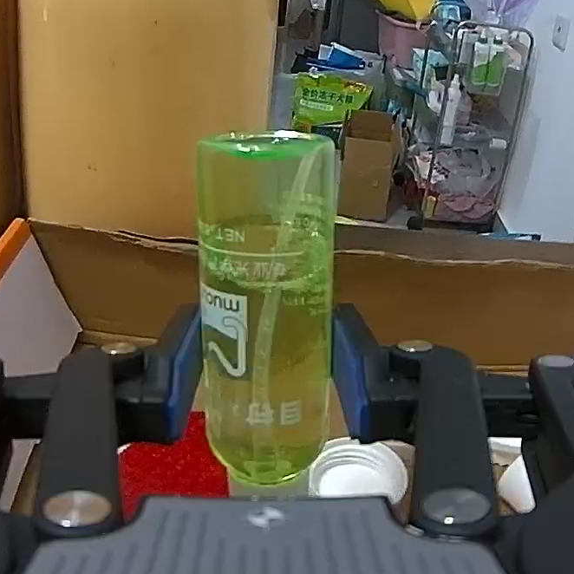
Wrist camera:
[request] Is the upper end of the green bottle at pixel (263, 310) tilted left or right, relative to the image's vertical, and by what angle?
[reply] 1 deg left
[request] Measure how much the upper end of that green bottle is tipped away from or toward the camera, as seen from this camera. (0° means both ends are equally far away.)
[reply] 22 deg toward the camera
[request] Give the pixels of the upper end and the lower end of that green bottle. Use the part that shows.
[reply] (259, 132) and (266, 486)
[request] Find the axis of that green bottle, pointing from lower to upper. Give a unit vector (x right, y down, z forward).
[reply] [-0.01, -0.95, -0.32]
